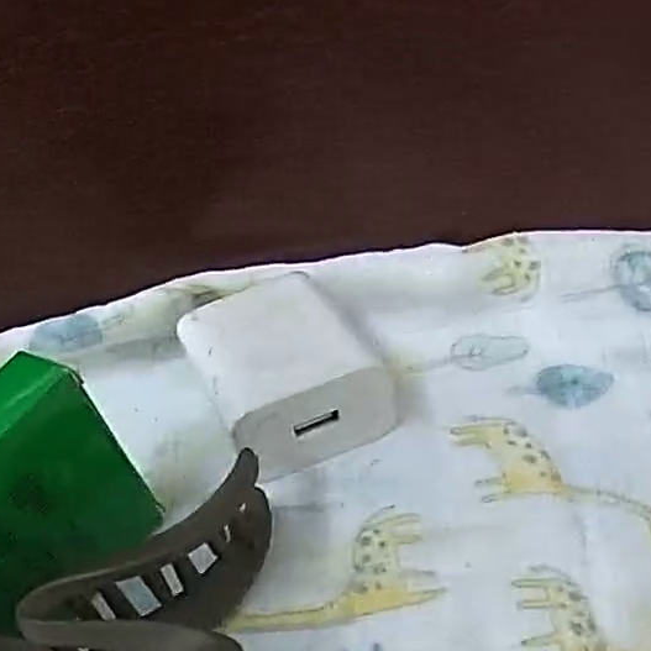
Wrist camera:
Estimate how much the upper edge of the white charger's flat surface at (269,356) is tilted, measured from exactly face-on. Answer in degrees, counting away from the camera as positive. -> 45
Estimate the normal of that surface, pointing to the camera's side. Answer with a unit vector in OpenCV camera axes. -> x=-0.14, y=-0.73, z=-0.67
